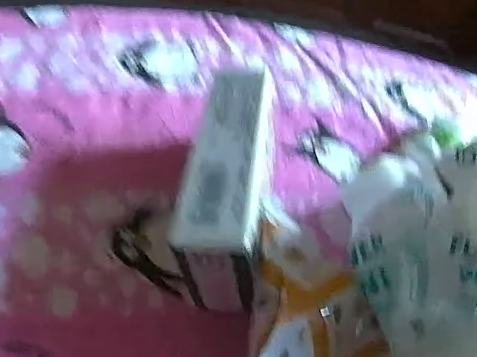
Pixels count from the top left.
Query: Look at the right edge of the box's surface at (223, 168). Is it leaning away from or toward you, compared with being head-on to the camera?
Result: Toward me
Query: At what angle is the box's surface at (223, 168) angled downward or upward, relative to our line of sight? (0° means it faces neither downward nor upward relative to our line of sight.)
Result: 43 degrees upward
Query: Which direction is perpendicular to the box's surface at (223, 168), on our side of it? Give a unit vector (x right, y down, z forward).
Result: [-0.10, -0.66, -0.75]
